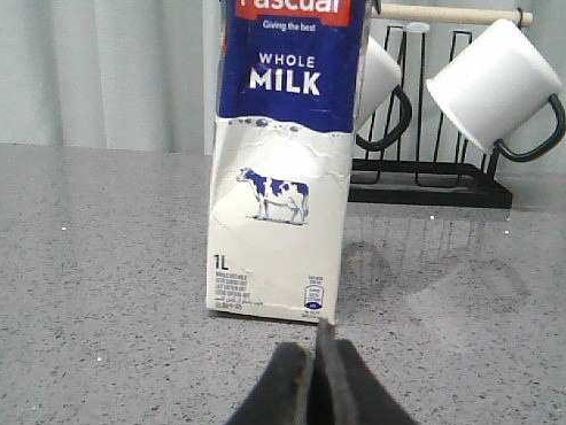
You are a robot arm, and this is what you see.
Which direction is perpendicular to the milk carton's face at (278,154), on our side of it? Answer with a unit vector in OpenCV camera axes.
x=-0.19, y=0.26, z=-0.95

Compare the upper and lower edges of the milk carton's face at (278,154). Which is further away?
lower

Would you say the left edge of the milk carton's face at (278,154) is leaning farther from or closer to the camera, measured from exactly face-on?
farther

